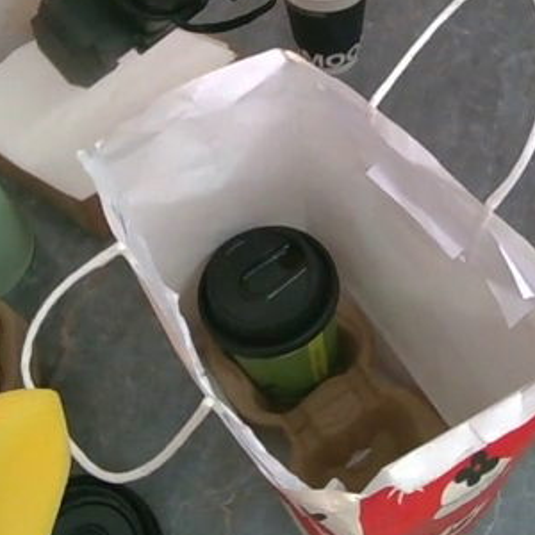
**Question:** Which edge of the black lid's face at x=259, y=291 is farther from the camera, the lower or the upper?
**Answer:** Upper

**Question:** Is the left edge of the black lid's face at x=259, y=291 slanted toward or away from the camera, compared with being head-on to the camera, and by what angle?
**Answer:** Away by 12°

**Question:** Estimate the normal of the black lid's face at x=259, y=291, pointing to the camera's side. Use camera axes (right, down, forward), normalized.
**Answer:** [-0.18, -0.50, -0.85]

